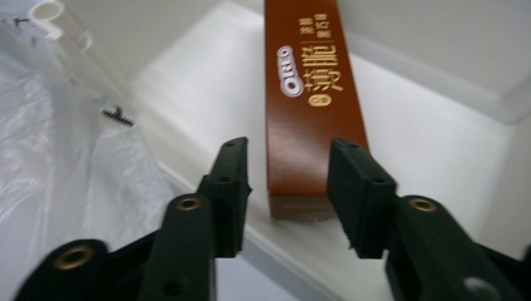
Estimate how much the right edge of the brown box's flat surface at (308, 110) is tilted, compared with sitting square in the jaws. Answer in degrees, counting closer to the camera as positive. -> 2
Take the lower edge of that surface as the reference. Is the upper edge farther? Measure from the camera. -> Yes
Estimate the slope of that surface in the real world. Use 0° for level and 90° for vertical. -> 1°
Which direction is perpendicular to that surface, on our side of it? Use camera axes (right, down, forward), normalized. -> (-0.03, -0.46, -0.89)
